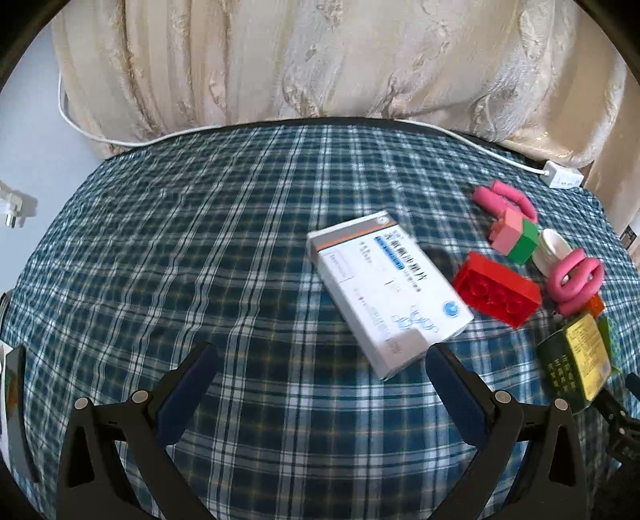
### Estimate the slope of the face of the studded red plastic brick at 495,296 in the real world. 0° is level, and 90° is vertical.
82°

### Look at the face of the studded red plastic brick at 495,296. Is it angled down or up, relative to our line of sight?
down

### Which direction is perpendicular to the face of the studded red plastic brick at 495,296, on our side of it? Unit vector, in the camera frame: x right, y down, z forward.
(-0.54, 0.56, -0.63)

